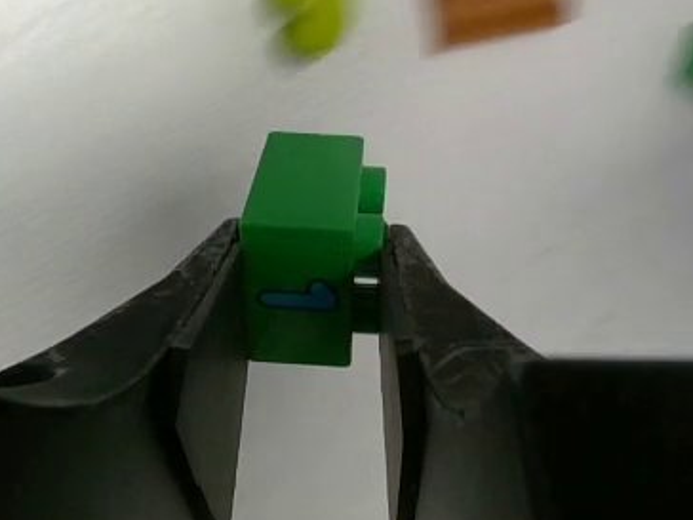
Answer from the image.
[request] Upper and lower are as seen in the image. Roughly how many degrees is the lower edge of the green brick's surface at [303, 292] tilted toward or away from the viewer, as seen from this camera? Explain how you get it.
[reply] Normal (right, down, forward): [-0.05, 0.63, -0.77]
Result: away by 42°
